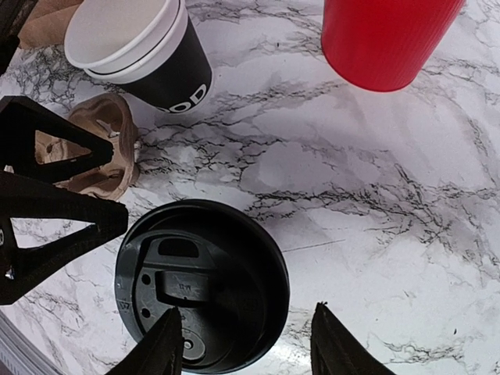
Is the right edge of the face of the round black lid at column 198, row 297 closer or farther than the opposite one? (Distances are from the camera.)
closer
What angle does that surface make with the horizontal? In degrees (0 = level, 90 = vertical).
6°
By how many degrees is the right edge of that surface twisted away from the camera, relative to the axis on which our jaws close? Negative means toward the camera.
-15
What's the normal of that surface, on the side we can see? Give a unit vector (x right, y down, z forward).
[-0.23, -0.03, -0.97]
